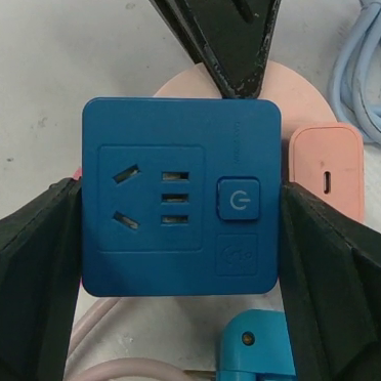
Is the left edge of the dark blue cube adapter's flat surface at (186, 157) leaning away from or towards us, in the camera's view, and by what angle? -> towards by 5 degrees
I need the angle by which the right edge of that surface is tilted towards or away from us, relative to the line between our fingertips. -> away by 4 degrees
